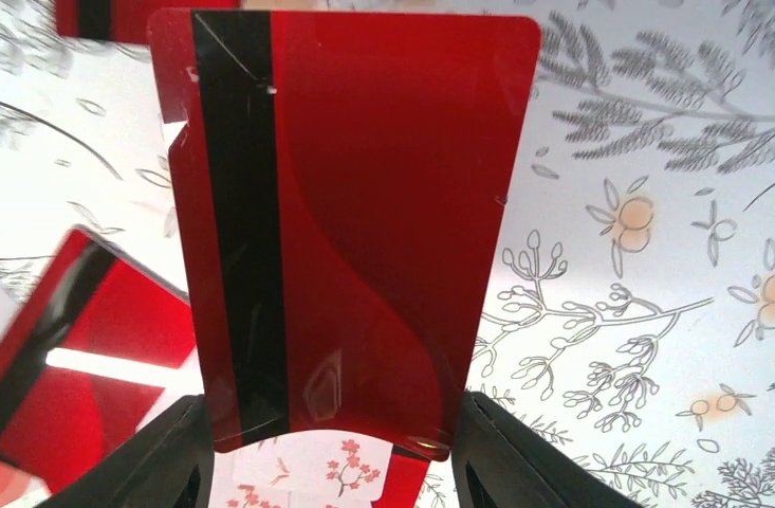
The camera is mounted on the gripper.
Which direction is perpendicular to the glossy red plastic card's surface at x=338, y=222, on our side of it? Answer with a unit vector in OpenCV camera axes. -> x=0.07, y=0.47, z=-0.88
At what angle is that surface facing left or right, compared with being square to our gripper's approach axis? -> 1 degree left
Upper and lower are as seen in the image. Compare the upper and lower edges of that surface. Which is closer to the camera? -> Upper
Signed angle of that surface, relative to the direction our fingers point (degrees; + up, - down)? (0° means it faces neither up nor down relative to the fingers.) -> -3
